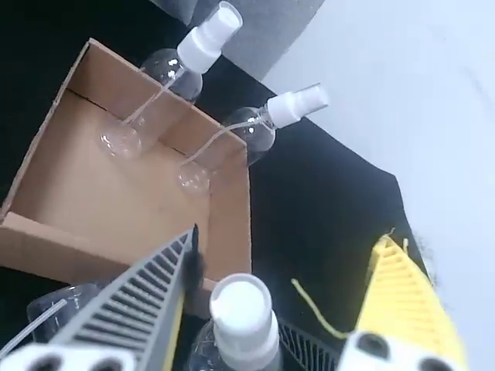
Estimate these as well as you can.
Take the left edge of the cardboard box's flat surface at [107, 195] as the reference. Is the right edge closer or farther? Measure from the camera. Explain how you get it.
Normal (right, down, forward): (0.67, -0.48, -0.57)
Result: Farther.
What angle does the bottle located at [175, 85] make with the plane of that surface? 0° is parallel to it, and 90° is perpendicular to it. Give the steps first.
Ends: upper [232, 5]; lower [121, 160]
Axis, lower to upper (right, down, forward): (0.58, -0.40, -0.71)
Other normal: (0.67, -0.48, -0.57)
Result: 79°.
